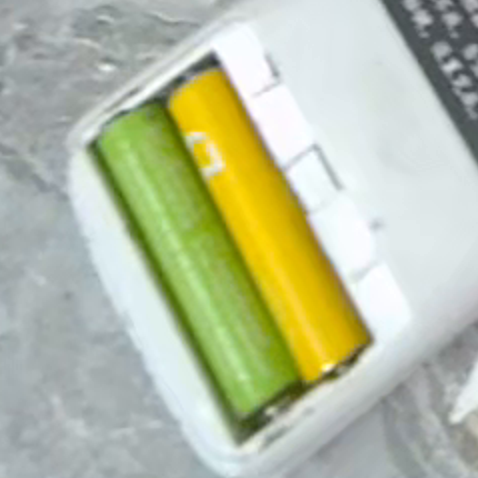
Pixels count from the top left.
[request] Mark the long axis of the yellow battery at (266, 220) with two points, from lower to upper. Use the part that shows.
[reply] (341, 369) and (192, 75)
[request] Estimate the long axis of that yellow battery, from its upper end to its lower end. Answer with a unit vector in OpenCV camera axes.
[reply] (0.48, 0.86, -0.19)
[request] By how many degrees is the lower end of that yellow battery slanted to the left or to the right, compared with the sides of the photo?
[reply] 27 degrees right.
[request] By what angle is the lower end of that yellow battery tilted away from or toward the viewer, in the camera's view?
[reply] 11 degrees toward.
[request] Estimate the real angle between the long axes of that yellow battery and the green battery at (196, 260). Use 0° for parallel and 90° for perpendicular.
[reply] 1 degree.
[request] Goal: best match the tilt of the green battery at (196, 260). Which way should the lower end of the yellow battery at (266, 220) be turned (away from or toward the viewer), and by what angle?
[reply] 0 degrees.
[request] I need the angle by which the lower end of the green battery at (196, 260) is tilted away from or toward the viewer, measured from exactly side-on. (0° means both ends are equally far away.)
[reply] 11 degrees toward.
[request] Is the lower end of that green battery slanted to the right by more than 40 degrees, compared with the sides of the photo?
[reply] Nope.
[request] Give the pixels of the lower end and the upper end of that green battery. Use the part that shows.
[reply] (271, 411) and (123, 114)
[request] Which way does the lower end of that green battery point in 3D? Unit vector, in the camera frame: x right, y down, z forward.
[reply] (0.49, 0.85, -0.19)
